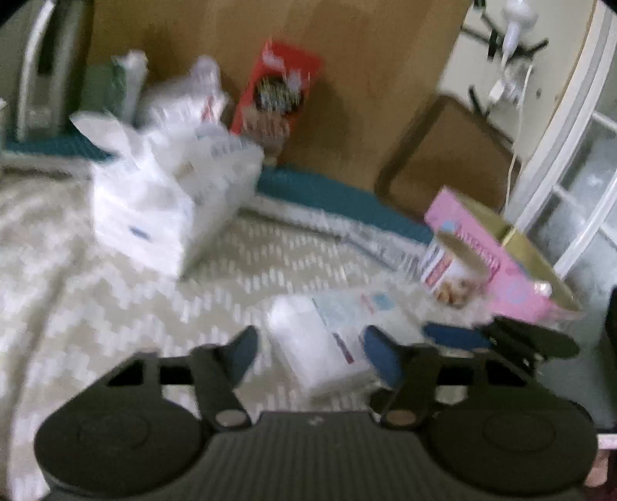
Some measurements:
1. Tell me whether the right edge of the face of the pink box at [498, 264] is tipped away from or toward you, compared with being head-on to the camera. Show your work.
Normal (right, down, forward): [-0.92, -0.17, -0.36]
Result: Toward
